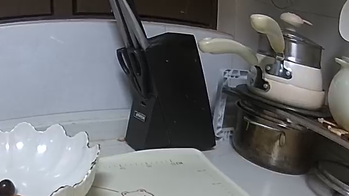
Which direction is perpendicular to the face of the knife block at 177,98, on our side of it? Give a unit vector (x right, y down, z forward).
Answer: x=0.51, y=0.23, z=-0.83
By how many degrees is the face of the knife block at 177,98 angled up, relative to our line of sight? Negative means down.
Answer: -16
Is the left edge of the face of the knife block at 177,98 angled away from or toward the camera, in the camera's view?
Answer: Toward
